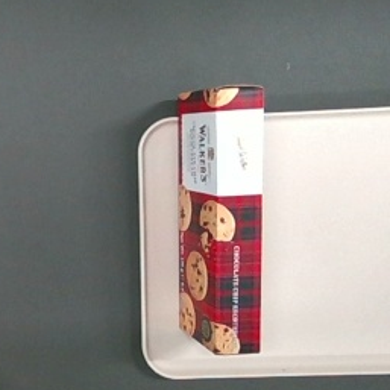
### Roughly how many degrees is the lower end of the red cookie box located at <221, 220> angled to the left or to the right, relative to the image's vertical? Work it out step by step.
Ends: lower <221, 354>; upper <221, 87>
Result: 0°

